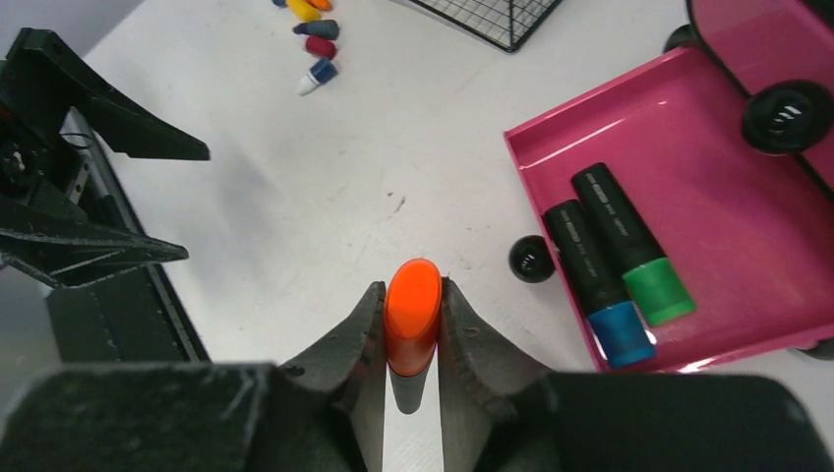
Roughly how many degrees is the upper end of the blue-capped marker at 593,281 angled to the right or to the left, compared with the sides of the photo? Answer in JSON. {"direction": "left", "degrees": 25}
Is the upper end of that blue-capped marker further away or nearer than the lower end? further away
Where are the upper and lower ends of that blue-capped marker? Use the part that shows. 557,205 and 632,363
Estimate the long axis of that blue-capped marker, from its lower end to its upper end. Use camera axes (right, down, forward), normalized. (-0.25, -0.85, 0.46)
